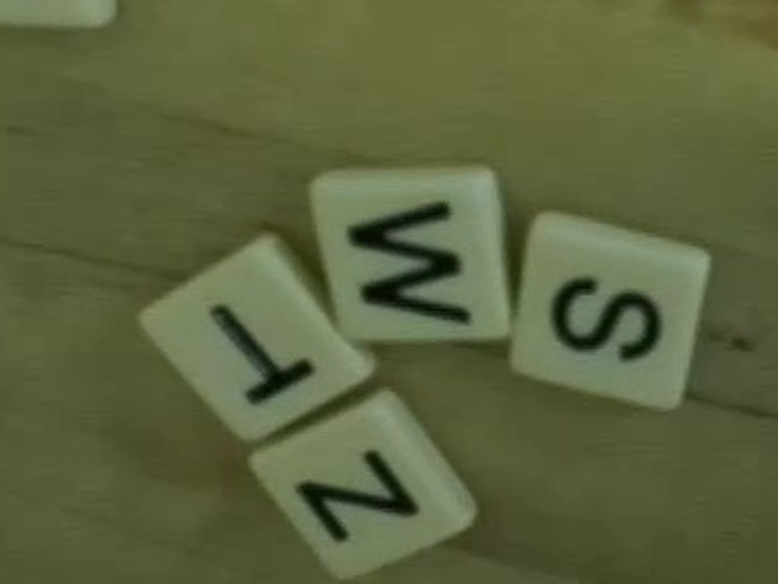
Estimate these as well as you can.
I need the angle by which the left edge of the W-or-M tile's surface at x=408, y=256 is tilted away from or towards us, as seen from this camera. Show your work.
Normal (right, down, forward): x=-0.33, y=0.42, z=-0.84
Result: 21 degrees away from us
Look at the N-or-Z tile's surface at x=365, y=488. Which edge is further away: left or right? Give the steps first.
Normal (right, down, forward): x=-0.35, y=0.44, z=-0.83
Result: the left edge
